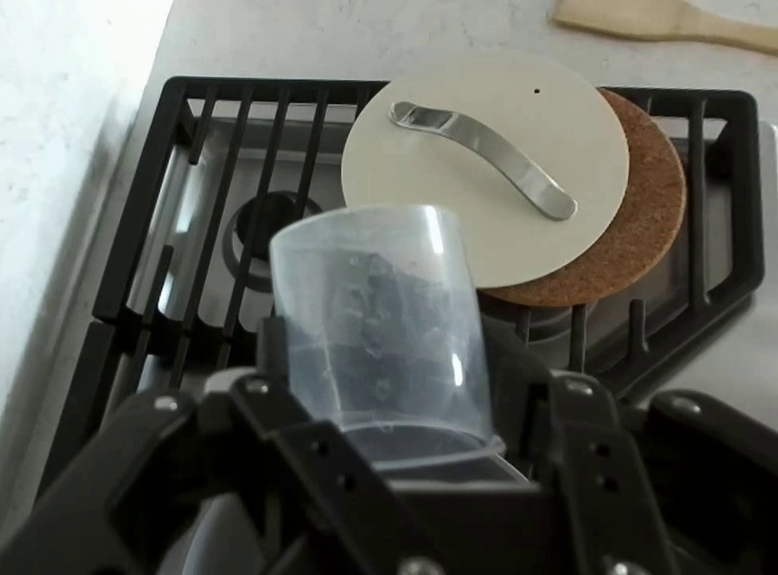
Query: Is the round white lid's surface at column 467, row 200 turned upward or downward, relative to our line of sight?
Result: upward
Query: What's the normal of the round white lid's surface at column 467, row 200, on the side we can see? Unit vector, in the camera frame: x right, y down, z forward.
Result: [-0.05, -0.34, -0.94]
